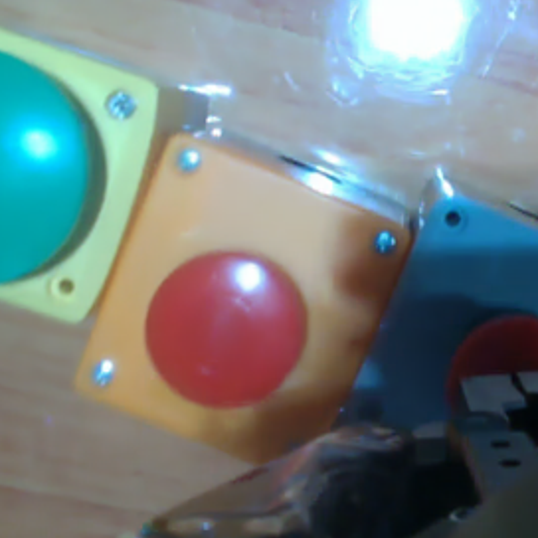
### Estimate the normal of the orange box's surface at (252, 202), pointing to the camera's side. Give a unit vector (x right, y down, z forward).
(-0.15, 0.13, -0.98)

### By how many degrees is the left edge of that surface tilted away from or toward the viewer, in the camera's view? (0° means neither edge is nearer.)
10° away from the viewer

